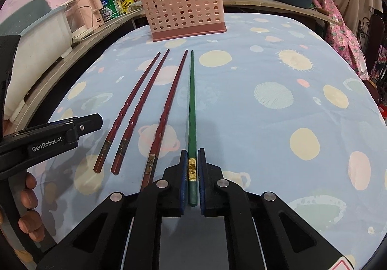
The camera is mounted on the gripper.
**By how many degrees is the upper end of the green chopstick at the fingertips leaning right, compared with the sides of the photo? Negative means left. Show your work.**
Ends: upper (192, 50); lower (192, 206)
Result: 0

